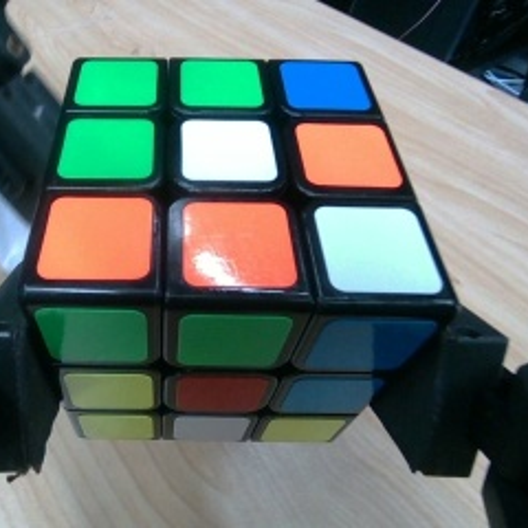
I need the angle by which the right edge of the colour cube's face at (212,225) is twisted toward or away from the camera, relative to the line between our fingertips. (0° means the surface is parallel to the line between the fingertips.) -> 0°
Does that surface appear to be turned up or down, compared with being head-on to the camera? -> up
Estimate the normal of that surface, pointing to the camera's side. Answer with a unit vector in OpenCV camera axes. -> x=0.18, y=-0.61, z=-0.77
